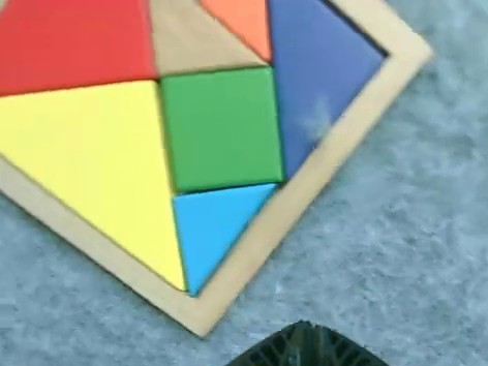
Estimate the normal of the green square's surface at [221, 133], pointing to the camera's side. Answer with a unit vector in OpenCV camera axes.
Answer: [-0.20, 0.07, -0.98]
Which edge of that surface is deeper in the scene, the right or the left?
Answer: the left edge
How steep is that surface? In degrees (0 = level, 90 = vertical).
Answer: 2°
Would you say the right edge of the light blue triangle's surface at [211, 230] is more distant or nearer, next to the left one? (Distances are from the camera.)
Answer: nearer
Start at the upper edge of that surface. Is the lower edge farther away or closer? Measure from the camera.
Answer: farther away
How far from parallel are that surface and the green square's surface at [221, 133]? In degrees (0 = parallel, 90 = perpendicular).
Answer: 2°
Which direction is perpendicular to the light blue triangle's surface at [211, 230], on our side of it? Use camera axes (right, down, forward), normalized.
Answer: [-0.17, 0.08, -0.98]
